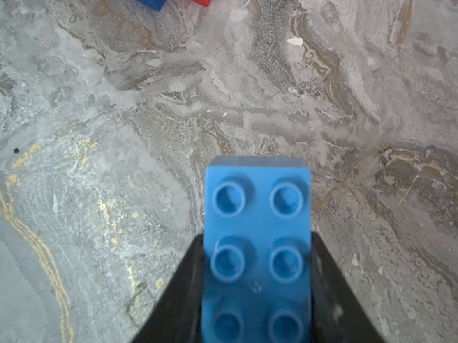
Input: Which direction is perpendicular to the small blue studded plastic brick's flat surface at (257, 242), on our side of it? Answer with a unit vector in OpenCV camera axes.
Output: [-0.05, 0.11, -0.99]
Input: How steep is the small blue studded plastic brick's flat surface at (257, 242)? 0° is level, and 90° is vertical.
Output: 2°.
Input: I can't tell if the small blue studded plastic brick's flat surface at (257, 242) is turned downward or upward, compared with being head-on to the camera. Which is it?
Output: Downward.
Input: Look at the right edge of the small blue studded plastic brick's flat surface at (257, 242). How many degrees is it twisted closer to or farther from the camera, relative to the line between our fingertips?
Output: 3° farther from the camera.
